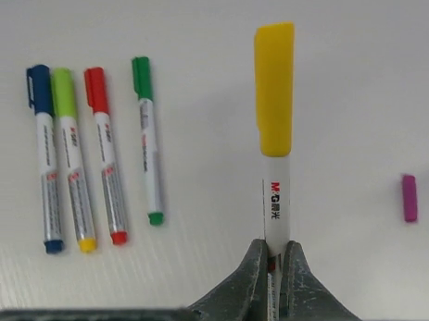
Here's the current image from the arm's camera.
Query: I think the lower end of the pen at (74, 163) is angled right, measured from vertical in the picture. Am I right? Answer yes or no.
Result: yes
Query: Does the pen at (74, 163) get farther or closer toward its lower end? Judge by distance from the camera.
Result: closer
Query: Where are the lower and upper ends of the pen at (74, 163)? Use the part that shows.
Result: (89, 252) and (59, 67)
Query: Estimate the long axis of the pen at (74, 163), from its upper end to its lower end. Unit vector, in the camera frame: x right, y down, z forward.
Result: x=0.22, y=0.89, z=-0.40
